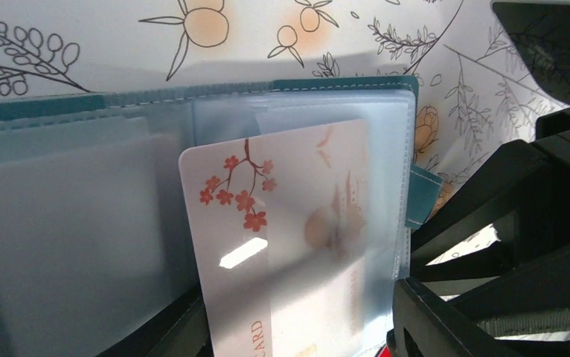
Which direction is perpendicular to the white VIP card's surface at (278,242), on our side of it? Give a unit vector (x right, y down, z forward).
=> (0.49, 0.23, -0.84)
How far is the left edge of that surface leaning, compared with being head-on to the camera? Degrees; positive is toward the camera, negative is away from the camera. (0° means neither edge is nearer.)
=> 31
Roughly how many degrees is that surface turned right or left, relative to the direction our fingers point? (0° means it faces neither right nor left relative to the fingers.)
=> right by 34°
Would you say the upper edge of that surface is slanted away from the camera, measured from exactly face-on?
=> no
